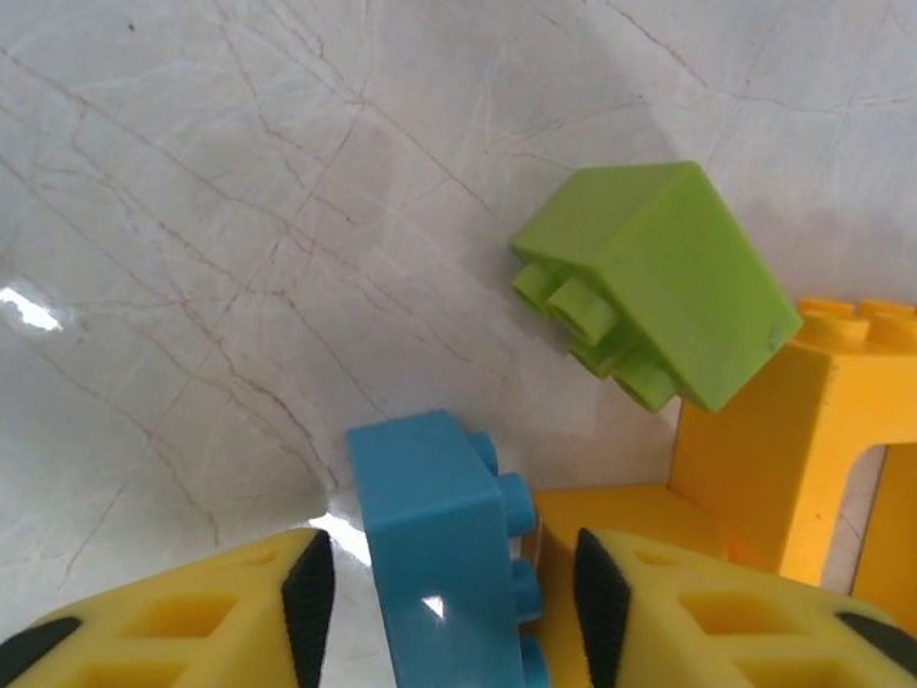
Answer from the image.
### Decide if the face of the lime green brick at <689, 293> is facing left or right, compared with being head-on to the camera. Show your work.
Normal (right, down, forward): (0.25, 0.24, -0.94)
Result: right

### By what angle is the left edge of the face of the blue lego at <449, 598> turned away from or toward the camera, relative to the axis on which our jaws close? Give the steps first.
Normal (right, down, forward): (0.24, 0.26, -0.93)
Line between the fingertips: (1.00, -0.01, 0.01)
Result: 13 deg toward

